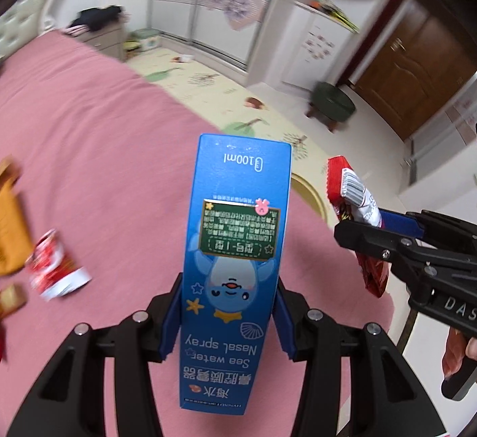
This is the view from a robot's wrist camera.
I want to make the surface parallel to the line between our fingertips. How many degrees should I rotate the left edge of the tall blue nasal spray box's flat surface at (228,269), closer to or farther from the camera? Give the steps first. Normal (right, down, forward): [0.04, -0.01, -1.00]
Line between the fingertips: [1.00, 0.01, 0.06]
Result: Turn it 2° closer to the camera
